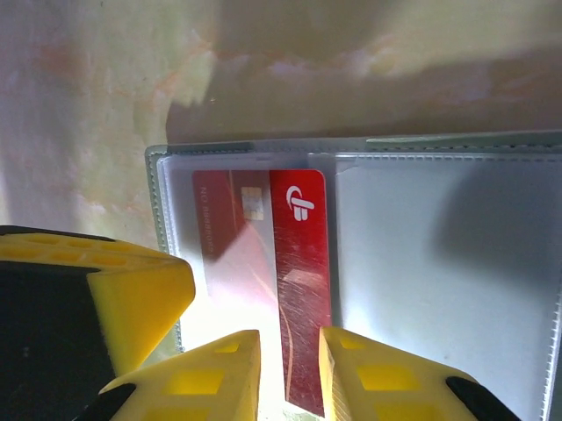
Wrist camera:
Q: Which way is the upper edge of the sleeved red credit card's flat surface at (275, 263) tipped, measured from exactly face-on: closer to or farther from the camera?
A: Closer
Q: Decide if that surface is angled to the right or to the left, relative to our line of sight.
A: Left
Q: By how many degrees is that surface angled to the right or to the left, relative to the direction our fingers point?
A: Left by 35°
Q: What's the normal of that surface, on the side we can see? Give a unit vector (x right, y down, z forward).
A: [-0.58, 0.25, -0.78]
